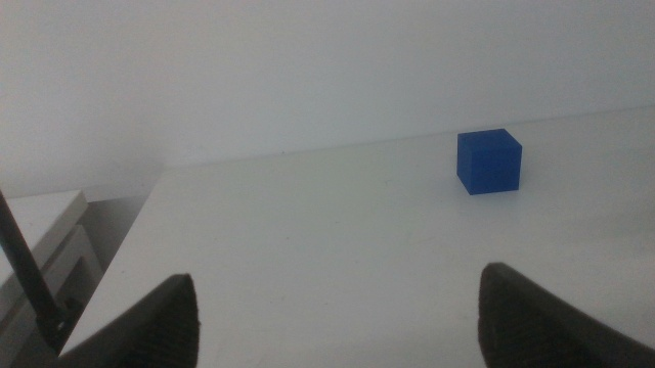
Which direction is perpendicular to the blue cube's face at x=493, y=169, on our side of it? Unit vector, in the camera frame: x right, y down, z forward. [-0.02, 0.50, -0.87]
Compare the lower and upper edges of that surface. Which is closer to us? the upper edge
